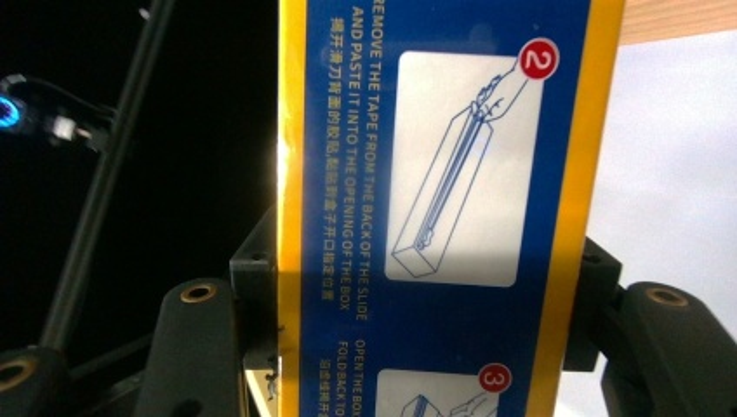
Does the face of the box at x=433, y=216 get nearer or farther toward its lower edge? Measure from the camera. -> Farther.
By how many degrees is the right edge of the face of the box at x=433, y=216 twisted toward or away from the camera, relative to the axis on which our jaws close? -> Toward by 1 deg.
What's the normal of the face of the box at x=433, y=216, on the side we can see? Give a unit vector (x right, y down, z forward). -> x=-0.01, y=0.21, z=-0.98
